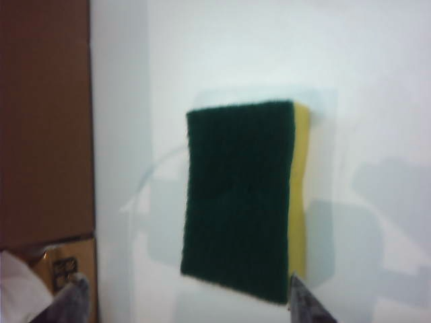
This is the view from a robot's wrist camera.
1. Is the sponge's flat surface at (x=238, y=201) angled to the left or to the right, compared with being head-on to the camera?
Left.
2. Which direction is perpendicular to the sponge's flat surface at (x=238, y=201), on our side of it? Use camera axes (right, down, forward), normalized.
[-0.56, -0.03, -0.83]
